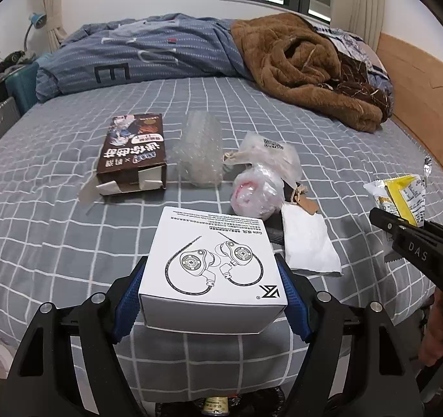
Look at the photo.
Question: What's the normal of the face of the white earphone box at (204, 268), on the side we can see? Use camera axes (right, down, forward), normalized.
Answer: [0.19, -0.81, -0.56]

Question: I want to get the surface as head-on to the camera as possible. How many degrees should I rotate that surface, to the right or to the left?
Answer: turn it to the left by 9 degrees

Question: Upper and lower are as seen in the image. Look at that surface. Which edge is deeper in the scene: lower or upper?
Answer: the upper edge

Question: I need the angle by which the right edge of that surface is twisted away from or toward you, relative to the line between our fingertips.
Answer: away from me by 8 degrees

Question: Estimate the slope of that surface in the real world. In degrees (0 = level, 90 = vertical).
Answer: 16 degrees

